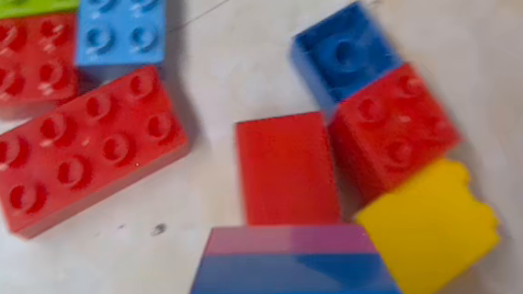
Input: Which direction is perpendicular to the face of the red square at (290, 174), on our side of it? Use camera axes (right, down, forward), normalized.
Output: [0.04, -0.23, -0.97]
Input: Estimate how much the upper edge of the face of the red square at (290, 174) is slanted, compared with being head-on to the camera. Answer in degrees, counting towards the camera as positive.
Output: -11
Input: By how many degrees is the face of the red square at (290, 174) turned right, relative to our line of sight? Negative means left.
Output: 5
